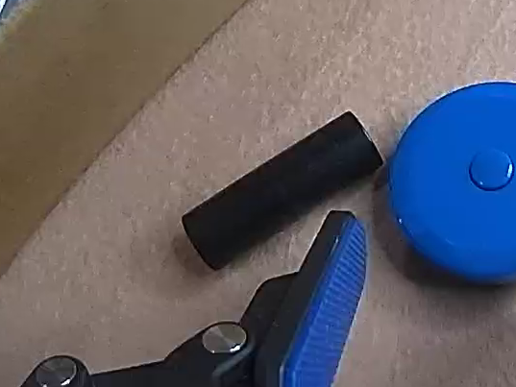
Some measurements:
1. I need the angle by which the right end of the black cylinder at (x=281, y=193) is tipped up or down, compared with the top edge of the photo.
Up by 33 degrees
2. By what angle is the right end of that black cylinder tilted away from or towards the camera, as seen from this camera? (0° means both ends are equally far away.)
Towards by 4 degrees
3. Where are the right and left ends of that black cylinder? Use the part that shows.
(x=369, y=135) and (x=194, y=250)
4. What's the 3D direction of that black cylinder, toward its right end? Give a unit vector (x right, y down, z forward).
x=0.83, y=-0.55, z=-0.10
